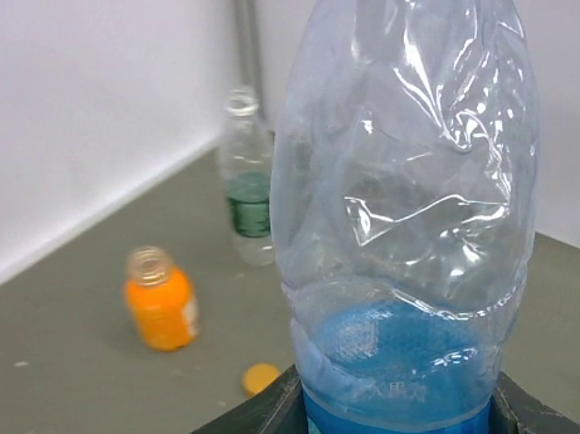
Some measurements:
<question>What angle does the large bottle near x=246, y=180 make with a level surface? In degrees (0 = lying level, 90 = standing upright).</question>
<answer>83°</answer>
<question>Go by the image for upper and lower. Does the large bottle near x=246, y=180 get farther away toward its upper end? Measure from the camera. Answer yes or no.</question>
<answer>no</answer>
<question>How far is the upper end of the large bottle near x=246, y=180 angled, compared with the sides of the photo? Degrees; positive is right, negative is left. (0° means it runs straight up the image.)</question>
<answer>-4</answer>
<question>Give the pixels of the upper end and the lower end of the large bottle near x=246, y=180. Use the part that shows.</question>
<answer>x=240, y=87 and x=252, y=266</answer>
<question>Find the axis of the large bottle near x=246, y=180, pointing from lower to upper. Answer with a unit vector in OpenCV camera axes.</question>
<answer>[0.01, -0.85, -0.52]</answer>
